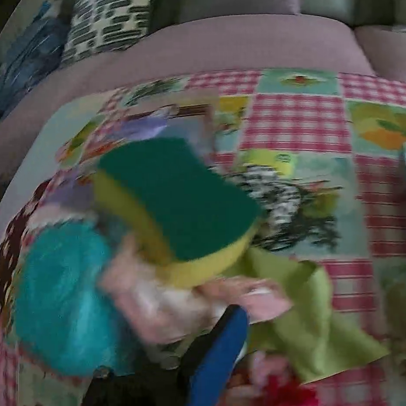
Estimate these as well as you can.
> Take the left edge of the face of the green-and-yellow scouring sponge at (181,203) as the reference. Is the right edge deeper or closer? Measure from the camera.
deeper
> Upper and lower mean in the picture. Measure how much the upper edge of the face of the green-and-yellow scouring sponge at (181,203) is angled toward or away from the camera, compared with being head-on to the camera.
away by 49 deg
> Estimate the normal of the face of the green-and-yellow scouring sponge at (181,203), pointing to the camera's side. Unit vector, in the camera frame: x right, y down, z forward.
[0.27, -0.74, -0.62]
